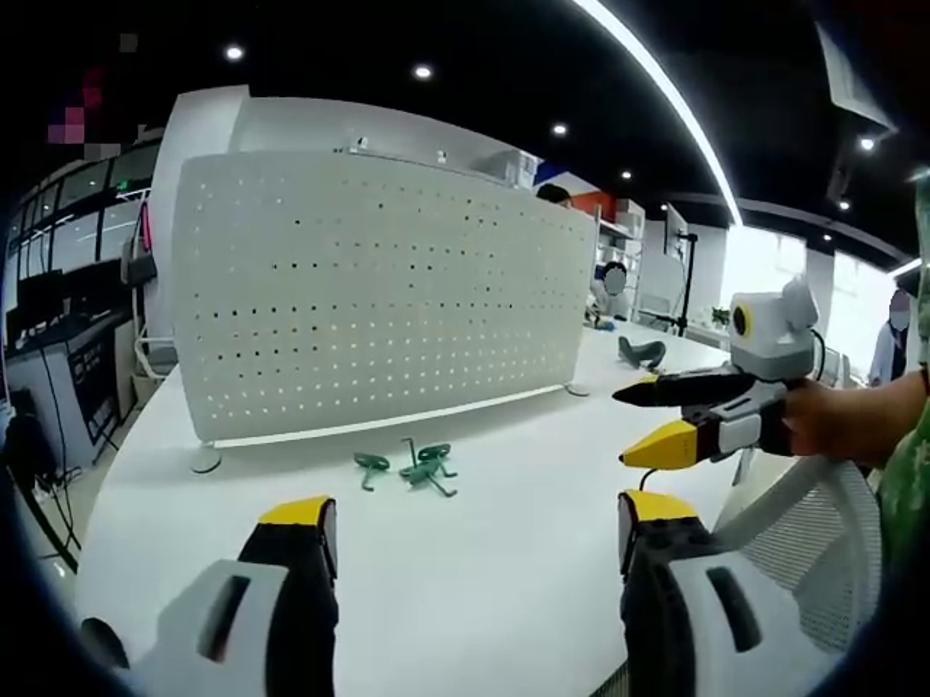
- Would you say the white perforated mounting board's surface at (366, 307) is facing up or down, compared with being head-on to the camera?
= down
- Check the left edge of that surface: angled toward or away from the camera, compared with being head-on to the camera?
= toward the camera
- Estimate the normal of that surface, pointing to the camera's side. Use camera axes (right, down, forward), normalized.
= x=0.53, y=0.28, z=-0.80
